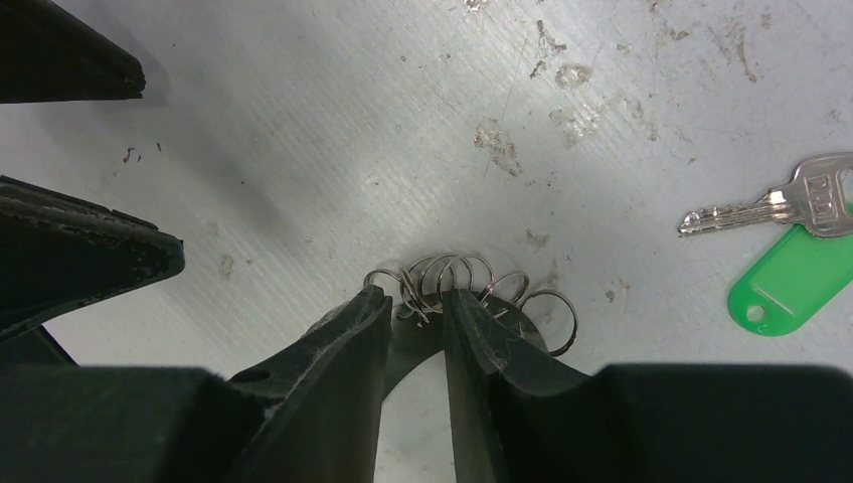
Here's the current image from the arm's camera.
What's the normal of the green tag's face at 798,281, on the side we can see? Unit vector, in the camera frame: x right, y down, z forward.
[-0.32, 0.17, -0.93]
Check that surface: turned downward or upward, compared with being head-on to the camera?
down
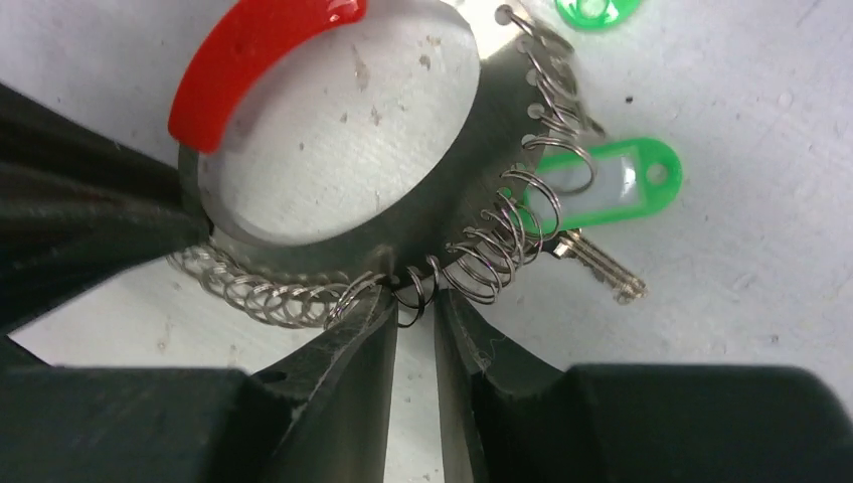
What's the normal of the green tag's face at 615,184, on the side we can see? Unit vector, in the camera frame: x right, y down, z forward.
[-0.25, 0.33, -0.91]
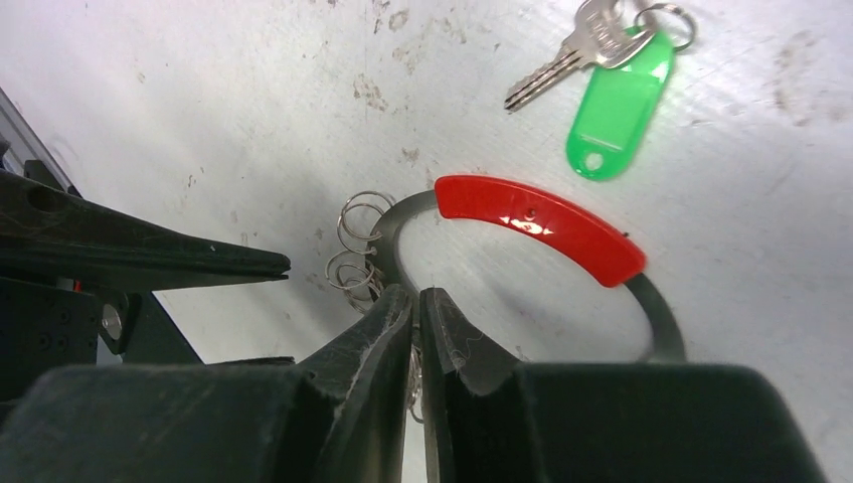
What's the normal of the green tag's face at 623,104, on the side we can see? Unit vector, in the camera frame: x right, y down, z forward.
[-0.57, 0.11, -0.82]
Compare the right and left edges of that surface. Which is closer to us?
right
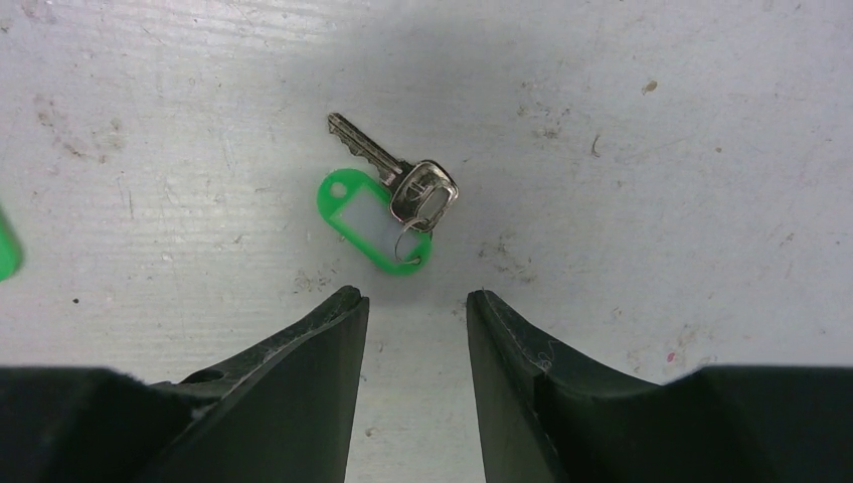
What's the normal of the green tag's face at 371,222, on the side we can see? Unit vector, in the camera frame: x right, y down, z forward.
[0.16, 0.37, -0.92]
